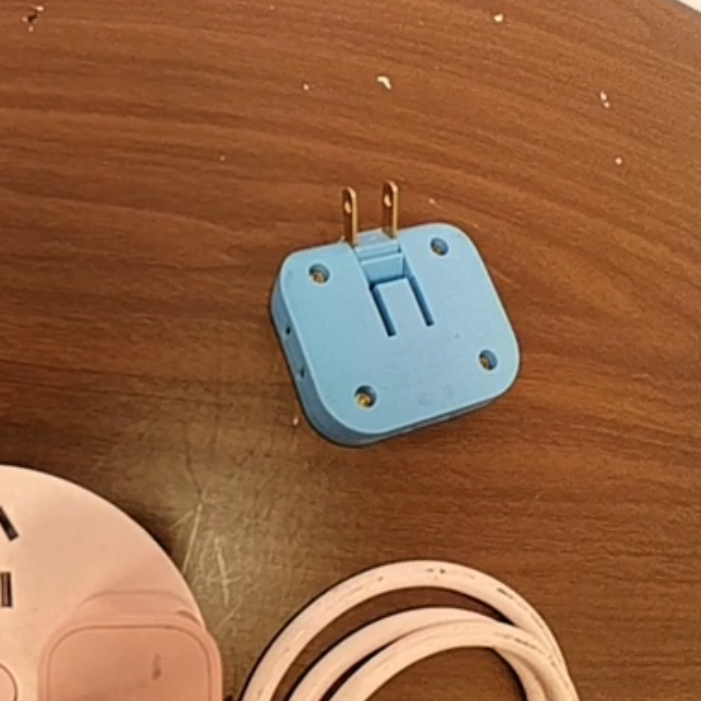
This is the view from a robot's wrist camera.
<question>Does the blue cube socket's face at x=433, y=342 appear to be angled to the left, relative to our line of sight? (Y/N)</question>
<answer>N</answer>
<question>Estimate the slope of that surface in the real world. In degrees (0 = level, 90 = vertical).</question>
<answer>0°</answer>
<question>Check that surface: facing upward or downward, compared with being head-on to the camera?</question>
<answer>upward</answer>
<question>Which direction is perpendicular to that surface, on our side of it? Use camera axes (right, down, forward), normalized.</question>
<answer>x=0.28, y=-0.34, z=-0.90</answer>
